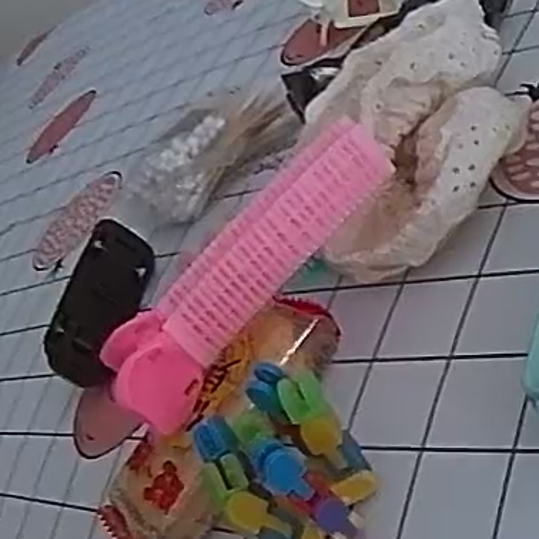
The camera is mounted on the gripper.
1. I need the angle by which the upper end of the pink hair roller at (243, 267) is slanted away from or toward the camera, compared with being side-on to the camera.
Toward by 2 deg
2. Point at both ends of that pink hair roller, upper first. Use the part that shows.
(374, 136) and (124, 408)
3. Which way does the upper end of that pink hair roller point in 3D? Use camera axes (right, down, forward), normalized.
x=0.71, y=-0.70, z=-0.02
